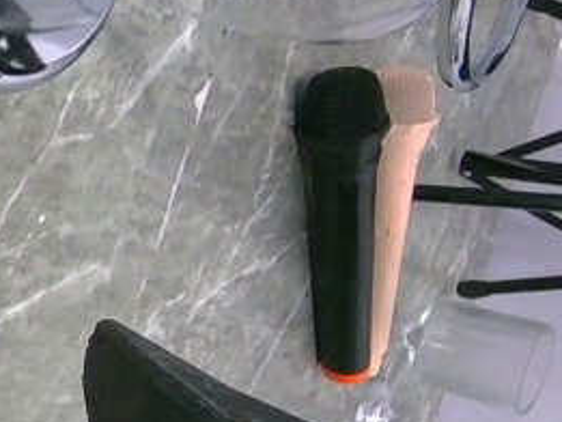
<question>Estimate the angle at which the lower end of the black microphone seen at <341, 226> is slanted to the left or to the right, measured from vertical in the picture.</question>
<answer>1° to the right.</answer>
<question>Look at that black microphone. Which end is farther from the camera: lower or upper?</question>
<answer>The lower end.</answer>
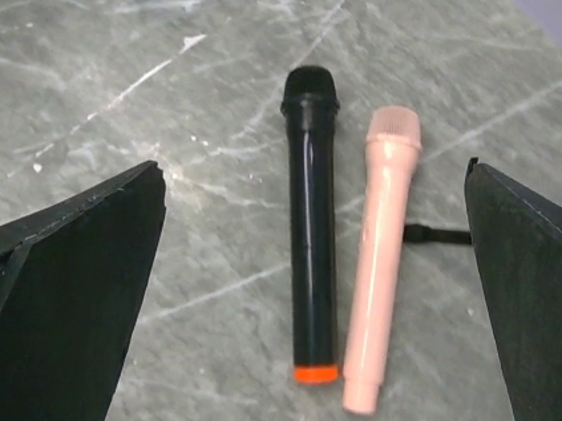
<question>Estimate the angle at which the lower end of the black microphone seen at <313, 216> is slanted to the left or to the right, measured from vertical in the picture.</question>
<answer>1° to the right.</answer>
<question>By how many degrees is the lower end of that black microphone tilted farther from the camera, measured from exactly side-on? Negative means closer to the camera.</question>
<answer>-5</answer>
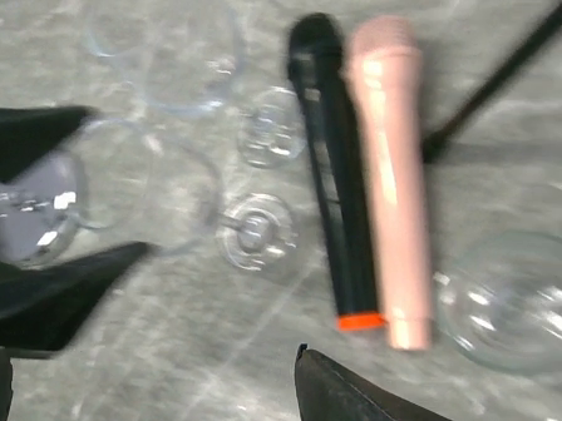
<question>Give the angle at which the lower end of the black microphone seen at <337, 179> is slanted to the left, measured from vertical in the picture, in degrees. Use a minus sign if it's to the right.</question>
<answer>-11</answer>
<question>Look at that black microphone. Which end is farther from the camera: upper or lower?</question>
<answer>The upper end.</answer>
